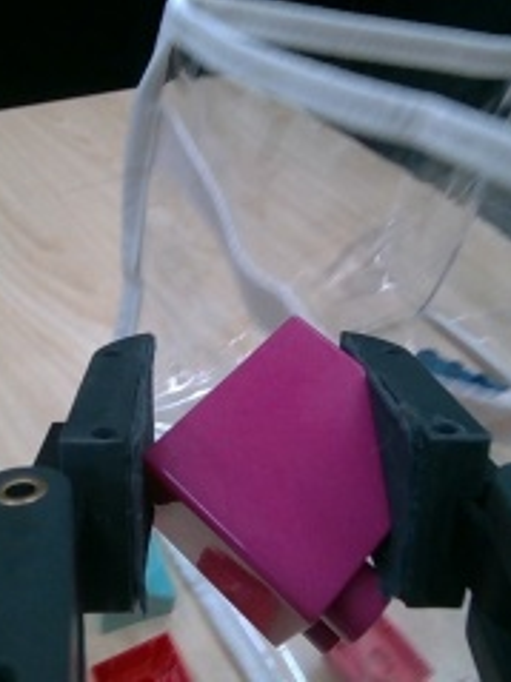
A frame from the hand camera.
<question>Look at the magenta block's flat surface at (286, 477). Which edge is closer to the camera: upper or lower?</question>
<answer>The lower edge</answer>
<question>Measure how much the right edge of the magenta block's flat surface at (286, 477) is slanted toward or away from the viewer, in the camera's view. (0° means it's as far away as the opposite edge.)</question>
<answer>Away from the viewer by 9 degrees</answer>
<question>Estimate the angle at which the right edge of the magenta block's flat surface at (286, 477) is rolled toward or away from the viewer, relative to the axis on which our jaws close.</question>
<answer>0 degrees</answer>
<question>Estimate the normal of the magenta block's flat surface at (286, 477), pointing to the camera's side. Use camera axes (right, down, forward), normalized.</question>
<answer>[0.10, -0.44, -0.89]</answer>
